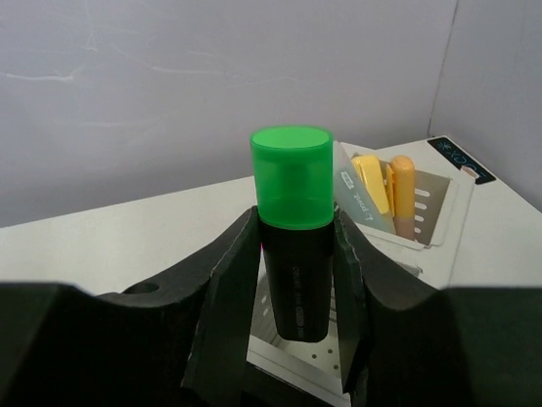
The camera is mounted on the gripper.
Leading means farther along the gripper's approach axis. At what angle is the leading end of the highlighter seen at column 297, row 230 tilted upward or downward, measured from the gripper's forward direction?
Upward by 64 degrees.
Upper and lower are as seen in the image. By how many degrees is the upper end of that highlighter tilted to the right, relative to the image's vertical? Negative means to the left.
-4
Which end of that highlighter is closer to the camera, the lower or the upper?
The upper end.
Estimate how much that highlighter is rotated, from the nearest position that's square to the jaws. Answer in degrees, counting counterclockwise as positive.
3
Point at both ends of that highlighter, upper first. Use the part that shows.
column 290, row 125 and column 304, row 342
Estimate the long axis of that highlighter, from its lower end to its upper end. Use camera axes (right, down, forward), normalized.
x=-0.08, y=-0.88, z=-0.48
